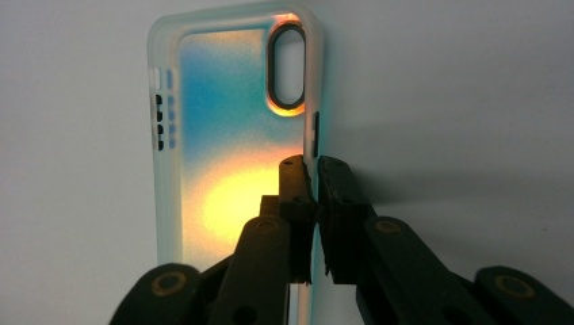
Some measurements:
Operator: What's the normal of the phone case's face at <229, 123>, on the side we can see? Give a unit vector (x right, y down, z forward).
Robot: x=-0.36, y=0.17, z=-0.92
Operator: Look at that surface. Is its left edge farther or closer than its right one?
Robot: farther
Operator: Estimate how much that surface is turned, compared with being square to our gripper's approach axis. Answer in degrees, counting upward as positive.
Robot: 7
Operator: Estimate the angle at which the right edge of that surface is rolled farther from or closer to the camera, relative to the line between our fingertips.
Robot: closer to the camera by 21 deg
